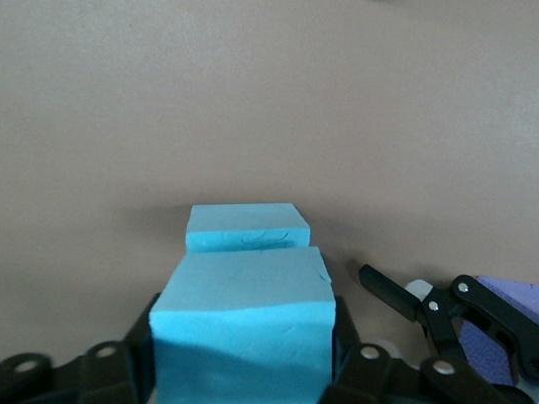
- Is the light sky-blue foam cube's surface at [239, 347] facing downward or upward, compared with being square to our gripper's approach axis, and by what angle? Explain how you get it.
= Normal (right, down, forward): (0.08, 0.18, -0.98)
Fingers: (0.01, -0.18, 0.98)
Result: 0 degrees
